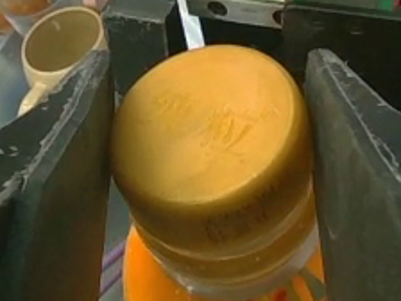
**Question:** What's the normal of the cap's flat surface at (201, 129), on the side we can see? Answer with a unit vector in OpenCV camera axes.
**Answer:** (-0.18, -0.50, -0.85)

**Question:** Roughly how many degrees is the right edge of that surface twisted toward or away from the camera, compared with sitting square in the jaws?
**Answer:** Toward by 9°

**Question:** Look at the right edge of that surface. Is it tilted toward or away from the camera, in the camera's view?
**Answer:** Toward

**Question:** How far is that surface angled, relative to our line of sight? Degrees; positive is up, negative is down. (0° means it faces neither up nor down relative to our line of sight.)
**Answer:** 32

